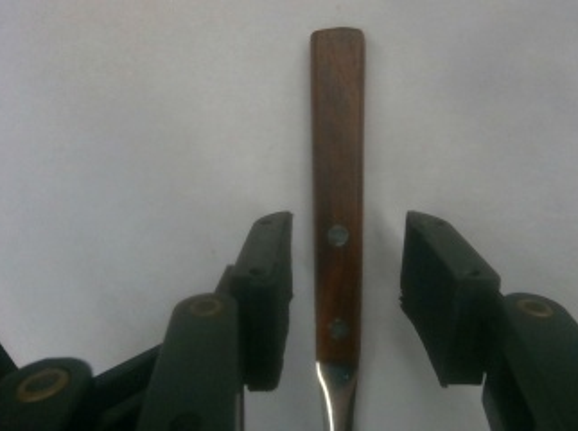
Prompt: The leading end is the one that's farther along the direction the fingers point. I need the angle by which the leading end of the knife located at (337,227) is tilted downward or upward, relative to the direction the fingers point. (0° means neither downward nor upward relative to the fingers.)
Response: 74° up

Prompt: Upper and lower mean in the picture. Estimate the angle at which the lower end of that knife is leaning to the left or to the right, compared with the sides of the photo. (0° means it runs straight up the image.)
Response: 0°

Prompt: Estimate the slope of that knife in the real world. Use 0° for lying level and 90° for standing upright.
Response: 2°

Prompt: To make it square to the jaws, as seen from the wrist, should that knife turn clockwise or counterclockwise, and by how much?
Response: 0°

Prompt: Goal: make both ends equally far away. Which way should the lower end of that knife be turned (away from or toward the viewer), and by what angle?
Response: turn it 4° toward the viewer

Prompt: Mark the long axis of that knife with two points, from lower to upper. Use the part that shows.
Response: (336,430) and (338,29)

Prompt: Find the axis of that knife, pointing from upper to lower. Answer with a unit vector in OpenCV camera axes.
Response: (0.00, 1.00, 0.02)

